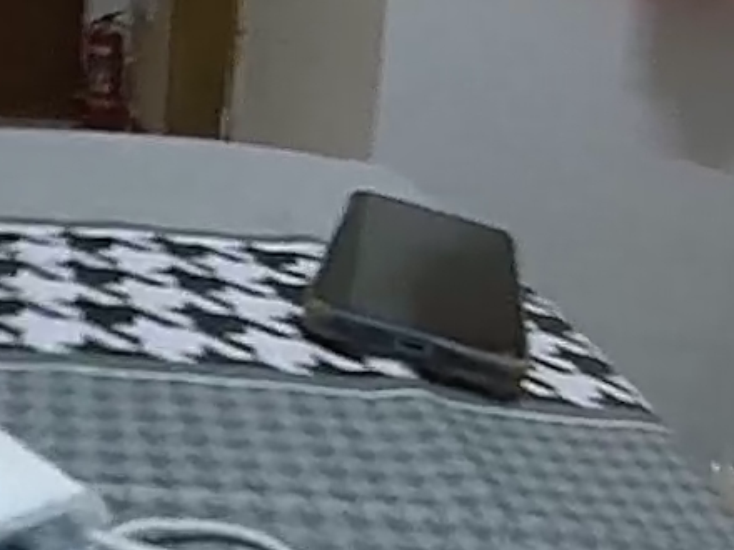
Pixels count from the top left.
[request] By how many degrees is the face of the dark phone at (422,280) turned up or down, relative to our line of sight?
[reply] 71° up.
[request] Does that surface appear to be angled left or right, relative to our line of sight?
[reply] Right.
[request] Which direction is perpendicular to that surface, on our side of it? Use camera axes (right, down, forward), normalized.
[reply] [0.19, -0.92, -0.33]
